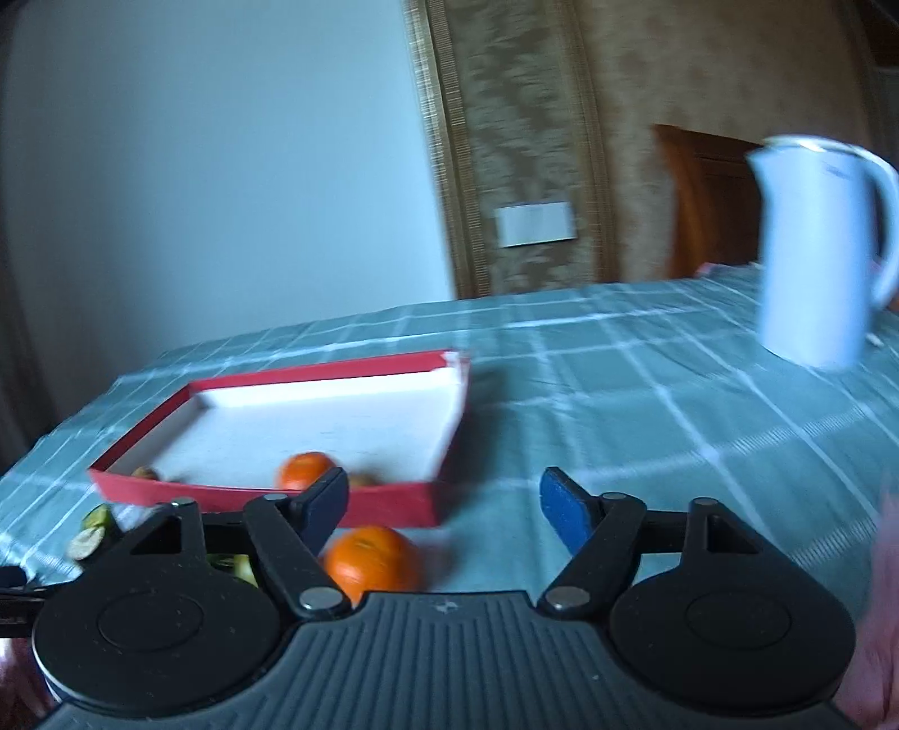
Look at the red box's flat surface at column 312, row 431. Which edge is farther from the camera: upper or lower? the upper edge
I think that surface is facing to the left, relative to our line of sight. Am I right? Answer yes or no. yes
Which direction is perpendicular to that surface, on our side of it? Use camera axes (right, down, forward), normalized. [-0.14, -0.90, -0.41]
